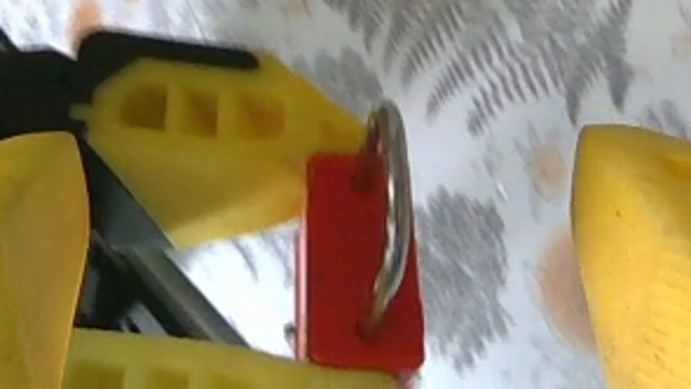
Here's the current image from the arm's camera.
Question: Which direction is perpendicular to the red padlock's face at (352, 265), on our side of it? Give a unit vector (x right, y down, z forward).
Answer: [0.10, -0.39, -0.91]

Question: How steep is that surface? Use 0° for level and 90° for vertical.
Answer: 54 deg.

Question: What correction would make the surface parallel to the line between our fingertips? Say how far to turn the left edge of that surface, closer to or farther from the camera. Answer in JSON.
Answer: {"turn": "farther", "degrees": 5}

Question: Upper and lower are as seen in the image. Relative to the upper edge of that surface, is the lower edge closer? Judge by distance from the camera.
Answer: Yes.

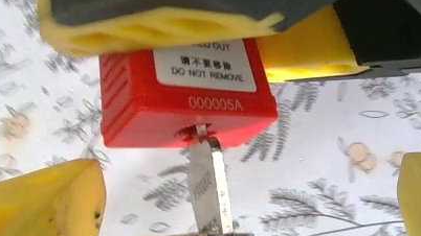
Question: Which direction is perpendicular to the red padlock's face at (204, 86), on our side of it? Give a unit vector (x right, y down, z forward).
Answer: [0.51, -0.36, -0.78]

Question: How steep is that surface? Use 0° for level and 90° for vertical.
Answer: 25 deg.

